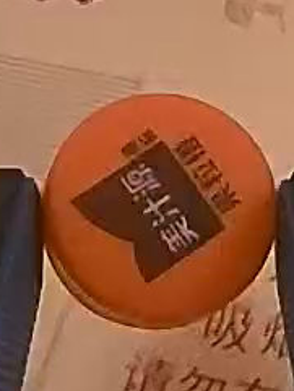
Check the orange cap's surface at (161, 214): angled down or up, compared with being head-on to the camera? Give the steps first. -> Normal (right, down, forward): [-0.02, -0.27, -0.96]
Result: Up.
